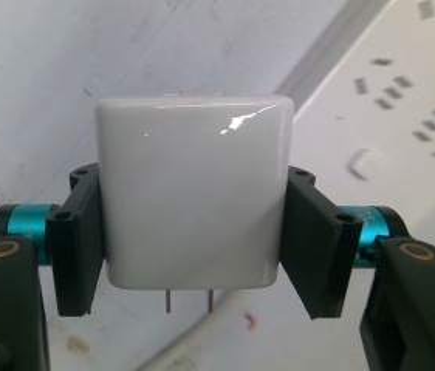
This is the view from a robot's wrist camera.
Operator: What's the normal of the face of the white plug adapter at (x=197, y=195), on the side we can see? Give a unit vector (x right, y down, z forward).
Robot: x=0.14, y=0.27, z=-0.95
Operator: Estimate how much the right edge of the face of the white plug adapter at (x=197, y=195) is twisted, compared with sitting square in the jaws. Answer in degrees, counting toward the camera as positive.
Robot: 2
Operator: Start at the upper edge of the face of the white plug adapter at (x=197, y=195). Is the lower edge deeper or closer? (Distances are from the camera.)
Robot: Deeper.
